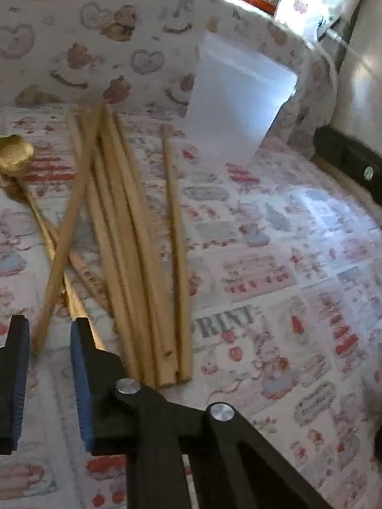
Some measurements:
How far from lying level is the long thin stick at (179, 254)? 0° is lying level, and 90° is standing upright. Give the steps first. Ends: lower (181, 382); upper (162, 127)
Axis, upper to lower (right, down, forward): (0.08, 0.75, -0.65)
Up: (0.43, -0.61, -0.66)
Result: 1 degree
